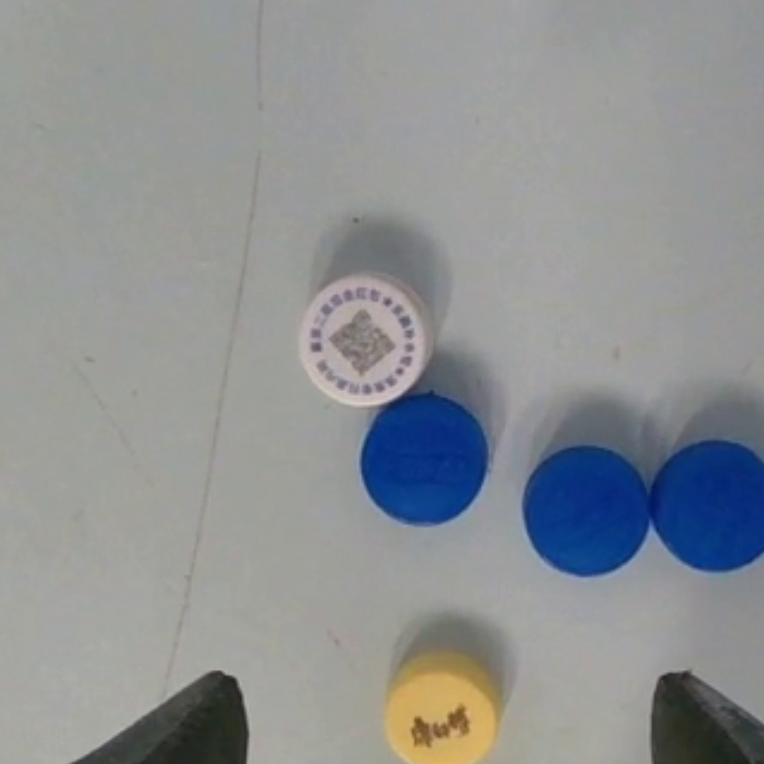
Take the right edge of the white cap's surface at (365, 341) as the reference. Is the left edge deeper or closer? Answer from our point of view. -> deeper
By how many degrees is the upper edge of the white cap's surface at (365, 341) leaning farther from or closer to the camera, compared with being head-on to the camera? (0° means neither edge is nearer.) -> 4 degrees closer to the camera
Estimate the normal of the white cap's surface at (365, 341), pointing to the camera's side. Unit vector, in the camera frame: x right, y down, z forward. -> [-0.13, 0.11, -0.99]
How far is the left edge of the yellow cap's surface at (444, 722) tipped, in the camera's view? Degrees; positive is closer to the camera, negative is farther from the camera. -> -6
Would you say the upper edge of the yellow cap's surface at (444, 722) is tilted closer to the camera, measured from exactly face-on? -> yes
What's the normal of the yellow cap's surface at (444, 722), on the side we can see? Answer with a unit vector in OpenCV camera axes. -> [-0.15, 0.11, -0.98]
